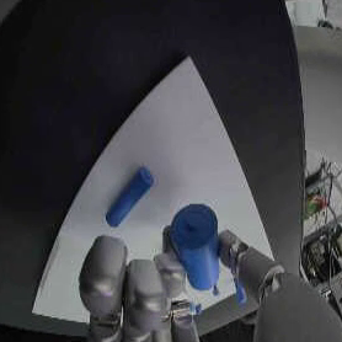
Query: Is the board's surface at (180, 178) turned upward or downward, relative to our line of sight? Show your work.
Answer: Normal (right, down, forward): (0.12, 0.56, -0.82)
Result: Down.
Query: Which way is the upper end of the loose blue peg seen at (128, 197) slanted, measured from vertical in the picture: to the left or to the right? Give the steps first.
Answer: Ends: upper (150, 172); lower (108, 223)
Result: Right.
